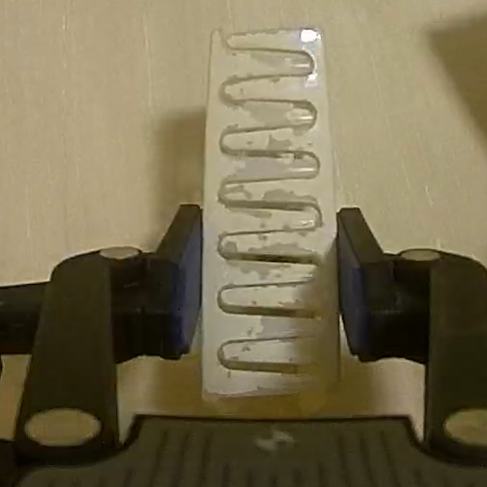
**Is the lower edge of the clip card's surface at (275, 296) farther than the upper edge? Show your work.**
Normal (right, down, forward): (-0.08, -0.31, -0.95)
Result: no

